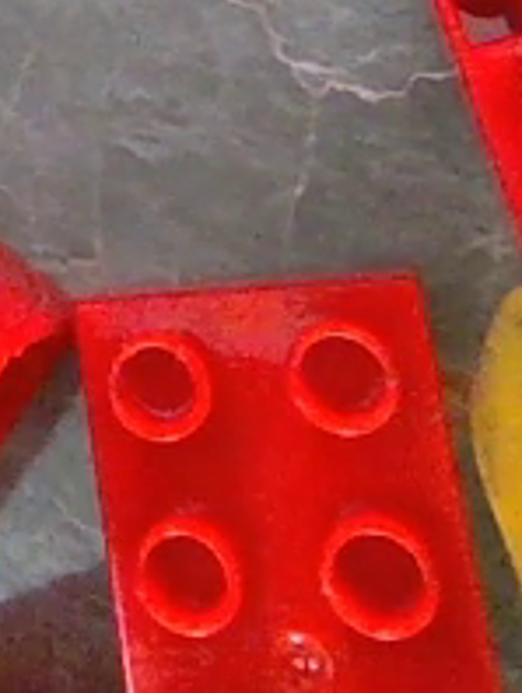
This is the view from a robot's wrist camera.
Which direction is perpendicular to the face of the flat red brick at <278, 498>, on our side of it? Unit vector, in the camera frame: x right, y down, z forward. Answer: [-0.07, 0.10, -0.99]
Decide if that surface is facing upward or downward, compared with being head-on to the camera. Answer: downward
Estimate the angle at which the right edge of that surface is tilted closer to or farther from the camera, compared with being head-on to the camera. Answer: 4 deg closer to the camera
